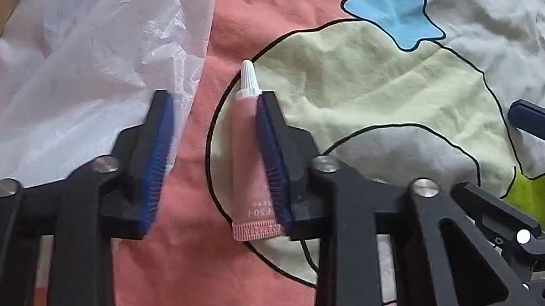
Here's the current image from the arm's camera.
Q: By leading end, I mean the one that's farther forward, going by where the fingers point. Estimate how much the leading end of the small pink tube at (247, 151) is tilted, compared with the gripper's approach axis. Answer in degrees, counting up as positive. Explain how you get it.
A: Ends: upper (240, 61); lower (253, 240)
Axis, lower to upper (right, down, forward): x=-0.10, y=-0.98, z=0.15
Fingers: x=-0.17, y=-0.62, z=0.77
Result: 42
